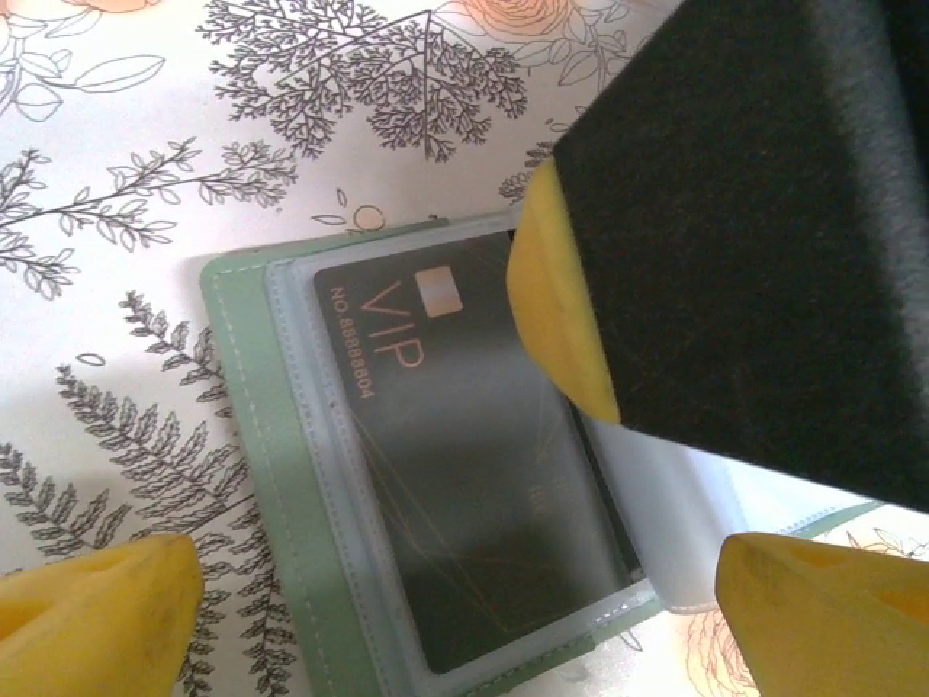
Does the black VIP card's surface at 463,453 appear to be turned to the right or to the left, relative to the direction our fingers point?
to the right
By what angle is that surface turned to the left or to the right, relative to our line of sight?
to the right by 15°
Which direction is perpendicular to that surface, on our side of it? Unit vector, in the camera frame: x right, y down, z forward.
[0.26, -0.20, -0.94]
